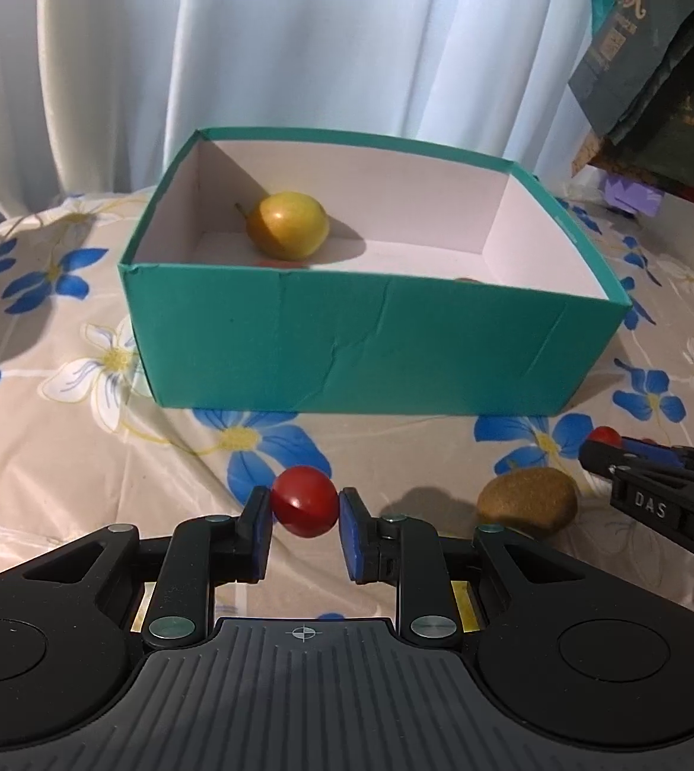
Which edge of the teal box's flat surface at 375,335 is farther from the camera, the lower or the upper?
the lower edge
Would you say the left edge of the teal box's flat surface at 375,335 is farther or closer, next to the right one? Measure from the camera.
closer
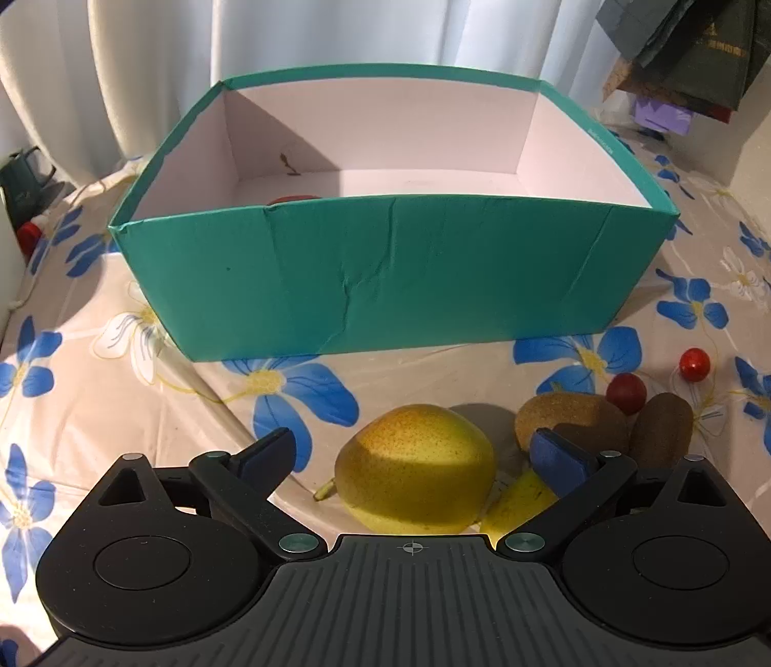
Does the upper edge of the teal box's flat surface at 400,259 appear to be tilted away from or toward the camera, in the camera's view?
toward the camera
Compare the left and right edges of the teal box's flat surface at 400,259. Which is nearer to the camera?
the left edge
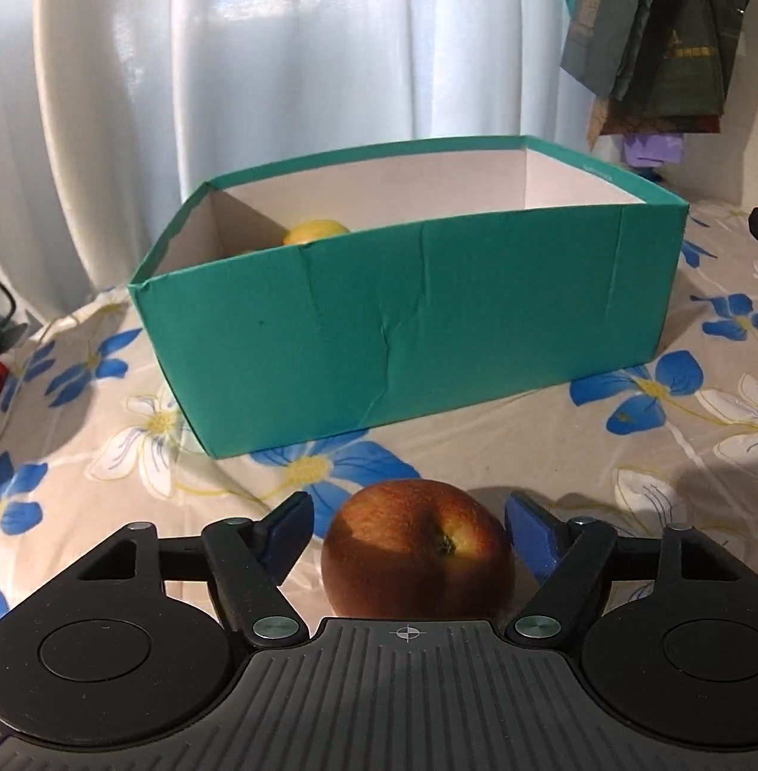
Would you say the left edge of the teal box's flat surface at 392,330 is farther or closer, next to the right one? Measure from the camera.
closer
